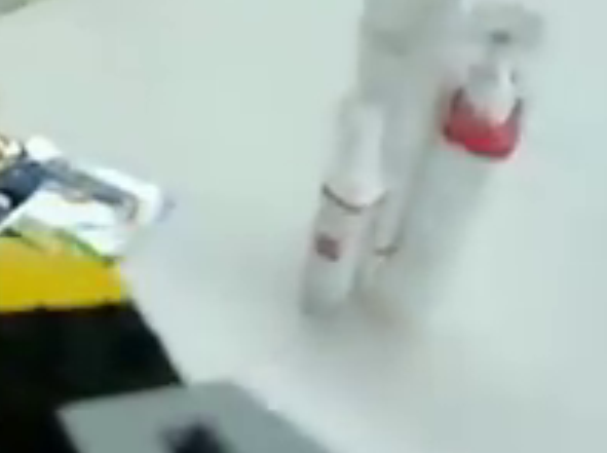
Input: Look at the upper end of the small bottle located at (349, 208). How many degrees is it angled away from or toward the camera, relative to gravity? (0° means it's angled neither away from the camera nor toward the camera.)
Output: 5° away from the camera.
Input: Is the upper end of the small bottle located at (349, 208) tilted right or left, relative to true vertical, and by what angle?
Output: 1° left.
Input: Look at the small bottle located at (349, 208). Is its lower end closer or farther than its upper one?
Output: Farther.
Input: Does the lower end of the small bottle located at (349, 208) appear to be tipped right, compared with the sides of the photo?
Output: Nope.
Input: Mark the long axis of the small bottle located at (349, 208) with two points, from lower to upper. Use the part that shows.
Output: (318, 313) and (370, 100)
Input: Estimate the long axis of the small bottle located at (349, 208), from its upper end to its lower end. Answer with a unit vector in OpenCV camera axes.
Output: (-0.14, 0.78, 0.60)
